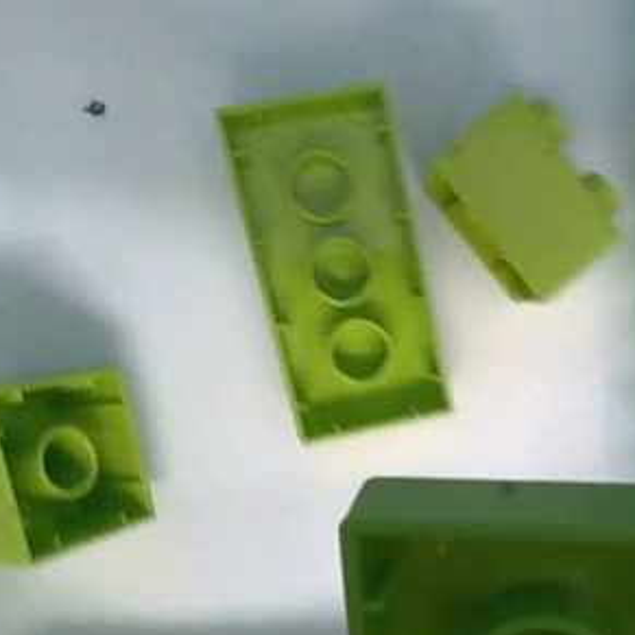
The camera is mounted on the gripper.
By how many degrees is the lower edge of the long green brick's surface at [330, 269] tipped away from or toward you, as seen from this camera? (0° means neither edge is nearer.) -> 0°.
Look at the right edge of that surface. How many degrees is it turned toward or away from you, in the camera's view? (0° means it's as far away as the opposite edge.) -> Toward by 3°.
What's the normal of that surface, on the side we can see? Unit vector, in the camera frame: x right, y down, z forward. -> (-0.07, 0.06, -1.00)
